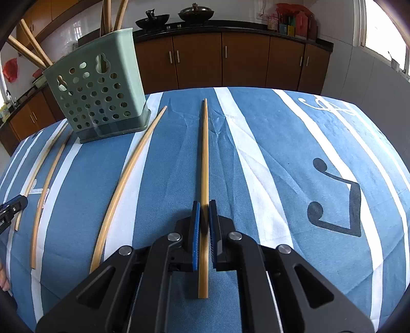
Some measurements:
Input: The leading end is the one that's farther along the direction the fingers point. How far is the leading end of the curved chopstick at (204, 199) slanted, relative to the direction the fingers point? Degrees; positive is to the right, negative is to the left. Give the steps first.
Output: Ends: upper (205, 98); lower (203, 298)
Axis, lower to upper (right, down, forward): (0.01, -0.75, 0.66)
Fingers: (0.00, -0.26, 0.97)
Result: 1
